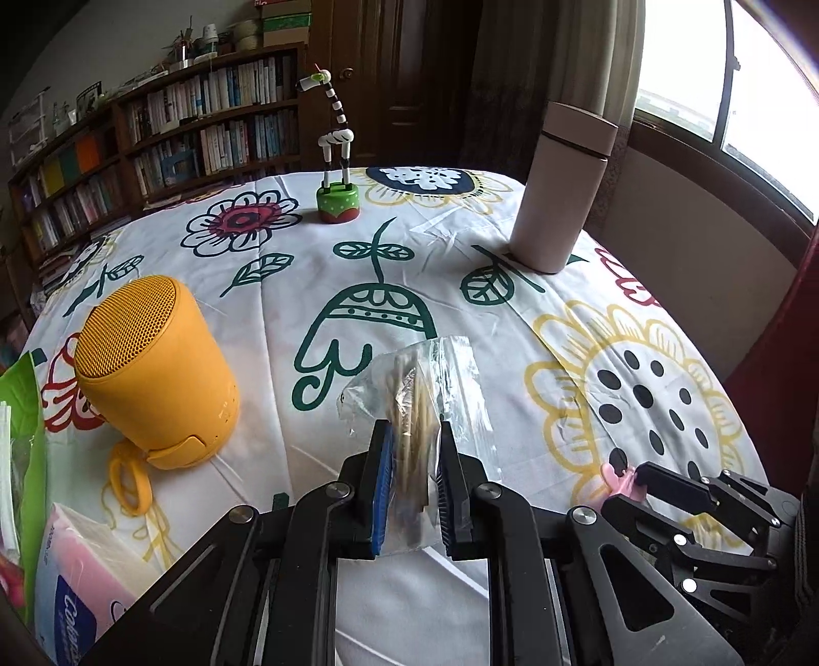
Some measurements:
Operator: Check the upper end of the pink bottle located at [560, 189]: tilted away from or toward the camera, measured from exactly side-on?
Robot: toward
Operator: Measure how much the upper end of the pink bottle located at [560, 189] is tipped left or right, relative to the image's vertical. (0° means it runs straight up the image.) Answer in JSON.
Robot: {"direction": "right", "degrees": 16}
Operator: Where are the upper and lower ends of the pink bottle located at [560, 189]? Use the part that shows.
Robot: [580, 108] and [534, 269]
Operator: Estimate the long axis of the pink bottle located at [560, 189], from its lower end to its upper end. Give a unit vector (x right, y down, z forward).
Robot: [0.05, -0.69, -0.73]
